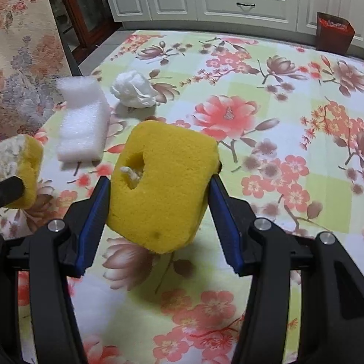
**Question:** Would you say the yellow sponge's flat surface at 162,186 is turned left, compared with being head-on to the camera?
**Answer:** yes

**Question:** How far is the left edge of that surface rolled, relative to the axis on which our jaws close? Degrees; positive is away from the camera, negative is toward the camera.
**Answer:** 16

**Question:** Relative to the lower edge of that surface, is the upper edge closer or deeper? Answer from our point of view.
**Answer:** deeper

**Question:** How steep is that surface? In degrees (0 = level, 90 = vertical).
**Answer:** 14°

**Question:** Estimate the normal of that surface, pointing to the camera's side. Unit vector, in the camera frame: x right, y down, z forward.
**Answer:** x=-0.19, y=-0.22, z=-0.96

